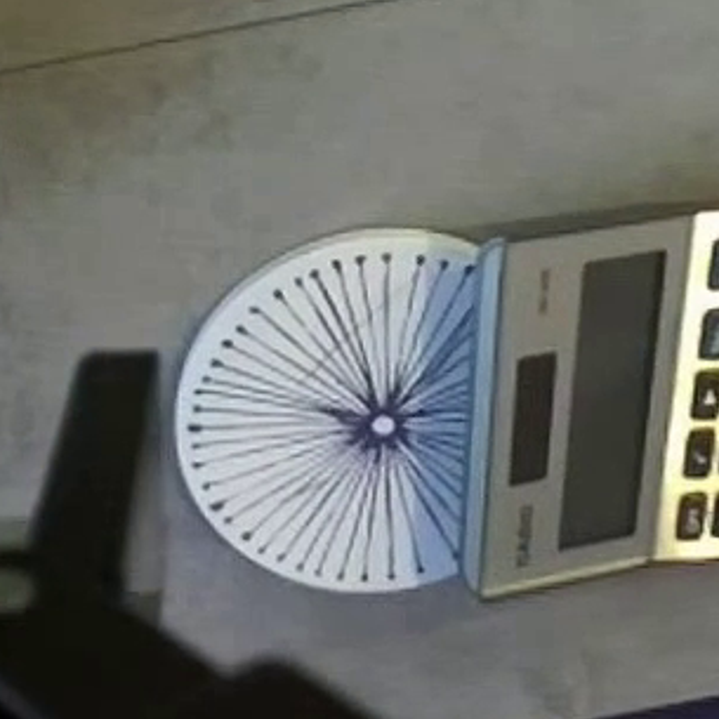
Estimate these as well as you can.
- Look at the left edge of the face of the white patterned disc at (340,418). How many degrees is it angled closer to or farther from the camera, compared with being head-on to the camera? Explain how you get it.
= Normal (right, down, forward): [0.08, 0.48, -0.87]
Result: 5 deg closer to the camera.
